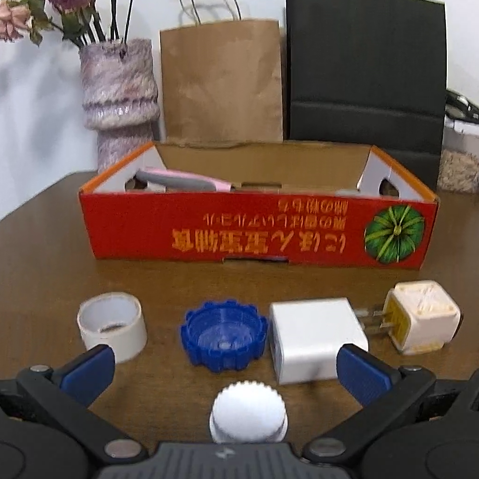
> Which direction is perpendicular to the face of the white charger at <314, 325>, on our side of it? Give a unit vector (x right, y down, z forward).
[-0.01, -0.88, -0.48]
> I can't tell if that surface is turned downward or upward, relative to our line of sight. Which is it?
Up.
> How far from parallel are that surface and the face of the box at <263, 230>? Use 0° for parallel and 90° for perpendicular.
89 degrees.
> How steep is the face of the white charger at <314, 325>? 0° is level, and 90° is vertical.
1 degree.
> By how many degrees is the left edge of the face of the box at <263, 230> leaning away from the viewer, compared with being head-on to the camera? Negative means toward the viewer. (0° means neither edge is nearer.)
1
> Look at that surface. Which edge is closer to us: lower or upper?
Upper.
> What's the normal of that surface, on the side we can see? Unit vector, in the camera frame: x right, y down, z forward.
[-0.08, 0.50, -0.86]
